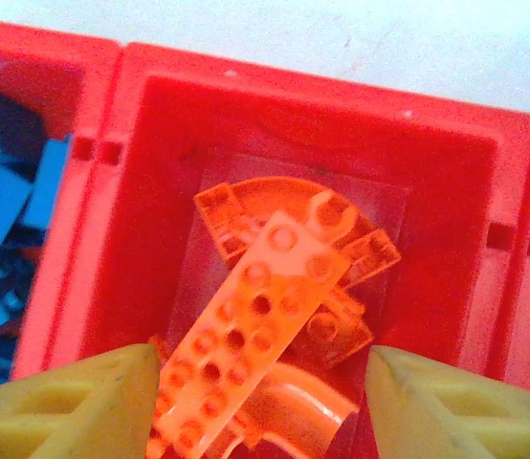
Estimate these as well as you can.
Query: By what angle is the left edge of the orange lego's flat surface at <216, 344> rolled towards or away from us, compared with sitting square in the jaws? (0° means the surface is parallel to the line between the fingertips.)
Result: away from us by 7°
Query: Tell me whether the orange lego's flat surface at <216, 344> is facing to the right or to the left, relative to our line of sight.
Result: to the left
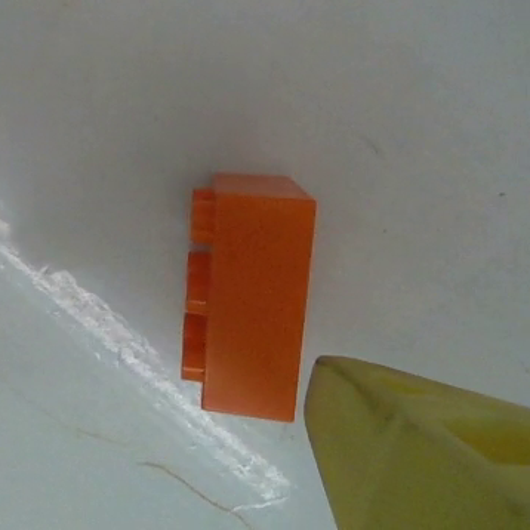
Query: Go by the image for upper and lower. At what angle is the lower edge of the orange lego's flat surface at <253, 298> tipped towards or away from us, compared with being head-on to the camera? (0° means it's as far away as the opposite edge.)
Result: away from us by 20°
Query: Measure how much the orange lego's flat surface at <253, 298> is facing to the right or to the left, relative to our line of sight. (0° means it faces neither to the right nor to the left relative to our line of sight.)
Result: to the right by 5°
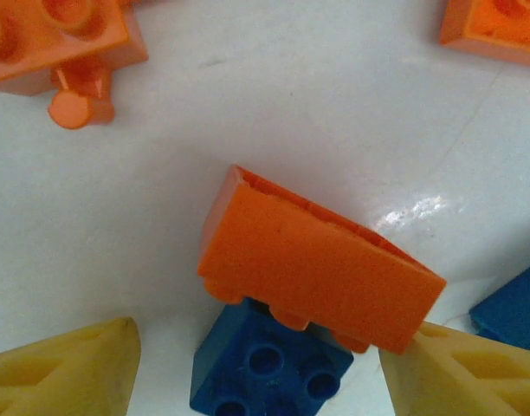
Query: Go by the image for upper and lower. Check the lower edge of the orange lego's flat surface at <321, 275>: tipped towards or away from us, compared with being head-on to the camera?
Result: away from us
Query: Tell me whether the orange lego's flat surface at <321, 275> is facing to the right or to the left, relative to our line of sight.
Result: to the right
